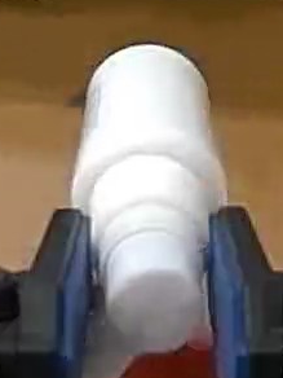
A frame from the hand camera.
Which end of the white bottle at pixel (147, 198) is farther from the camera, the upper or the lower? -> The upper end
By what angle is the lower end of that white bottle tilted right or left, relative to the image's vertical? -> 3° right
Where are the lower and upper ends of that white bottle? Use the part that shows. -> (156, 351) and (138, 44)
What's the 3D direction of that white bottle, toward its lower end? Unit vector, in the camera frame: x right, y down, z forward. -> [0.03, 0.64, -0.77]
